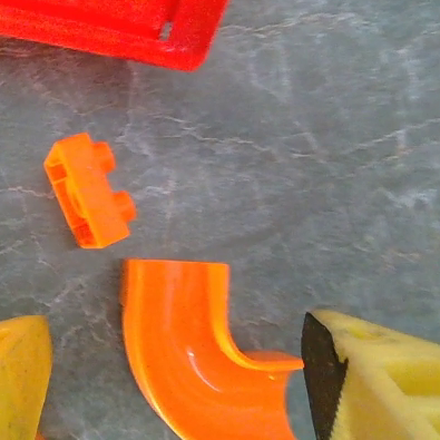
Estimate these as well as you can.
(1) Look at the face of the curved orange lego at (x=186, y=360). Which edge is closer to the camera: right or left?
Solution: The left edge
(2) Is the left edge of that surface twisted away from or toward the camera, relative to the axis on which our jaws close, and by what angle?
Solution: Toward the camera by 36°
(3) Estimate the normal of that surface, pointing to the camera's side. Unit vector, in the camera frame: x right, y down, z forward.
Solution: (0.65, -0.19, -0.73)
